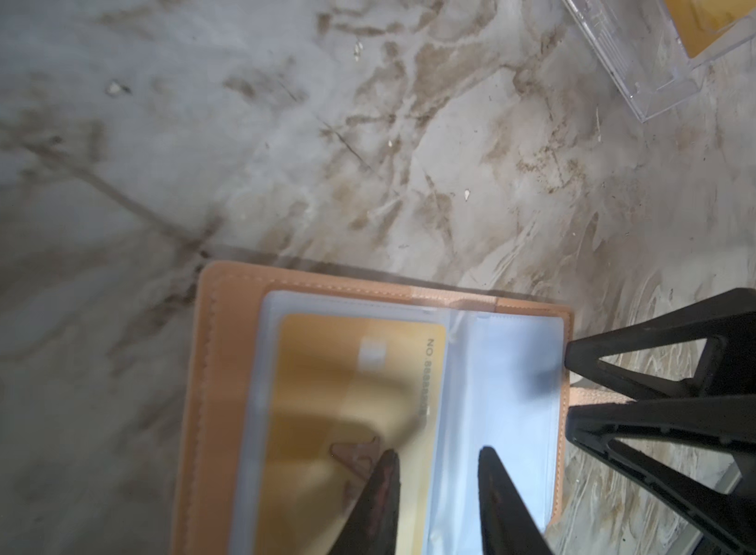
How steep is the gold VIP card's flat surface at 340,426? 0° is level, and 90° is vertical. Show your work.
Normal (right, down, forward): [0.37, -0.02, -0.93]
Up: [0.39, 0.00, -0.92]
Result: 2°.

